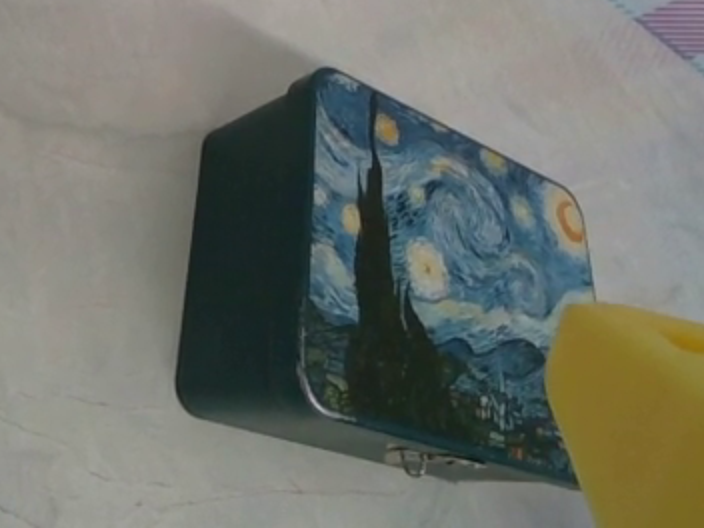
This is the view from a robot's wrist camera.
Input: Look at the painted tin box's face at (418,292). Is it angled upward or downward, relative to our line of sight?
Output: up
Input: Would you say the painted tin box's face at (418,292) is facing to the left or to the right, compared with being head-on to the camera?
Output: right
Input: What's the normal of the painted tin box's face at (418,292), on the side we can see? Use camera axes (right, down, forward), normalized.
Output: [0.71, -0.20, -0.67]
